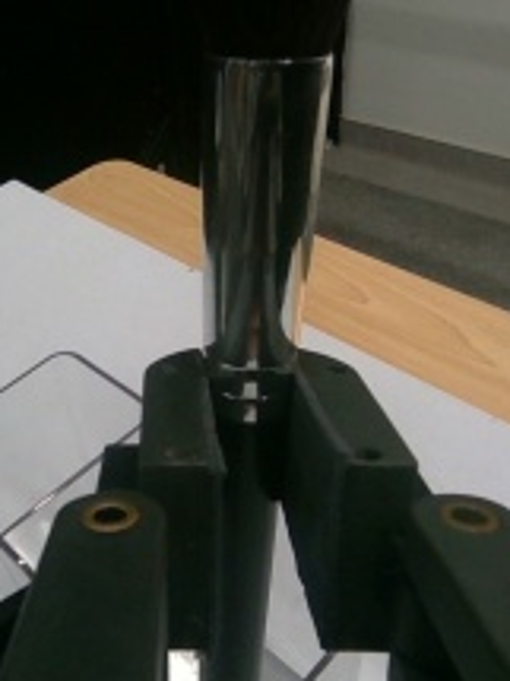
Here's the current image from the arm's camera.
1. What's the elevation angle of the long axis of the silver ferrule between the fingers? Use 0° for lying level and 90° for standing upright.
78°
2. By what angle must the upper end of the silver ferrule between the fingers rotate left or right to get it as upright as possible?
turn it 6° left
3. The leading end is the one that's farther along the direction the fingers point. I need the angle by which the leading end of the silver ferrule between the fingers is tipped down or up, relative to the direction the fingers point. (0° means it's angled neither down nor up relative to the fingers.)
74° down
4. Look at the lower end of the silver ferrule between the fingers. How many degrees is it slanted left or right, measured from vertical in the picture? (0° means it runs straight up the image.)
4° left
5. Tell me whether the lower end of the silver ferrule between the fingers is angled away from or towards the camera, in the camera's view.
away
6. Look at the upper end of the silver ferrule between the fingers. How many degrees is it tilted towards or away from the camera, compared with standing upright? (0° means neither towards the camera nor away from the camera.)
11° away
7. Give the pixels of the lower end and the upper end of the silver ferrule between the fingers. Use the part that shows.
<251, 374> and <275, 56>
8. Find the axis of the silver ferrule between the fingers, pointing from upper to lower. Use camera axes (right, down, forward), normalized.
[-0.06, 0.86, 0.50]
